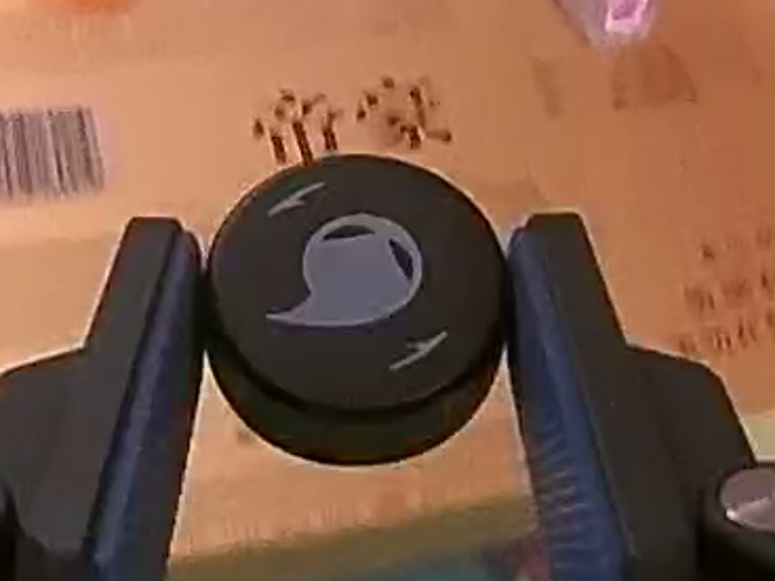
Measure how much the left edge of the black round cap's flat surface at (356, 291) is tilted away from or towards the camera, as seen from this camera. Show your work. Normal (right, down, forward): (0.02, -0.51, -0.86)
Result: 0°.
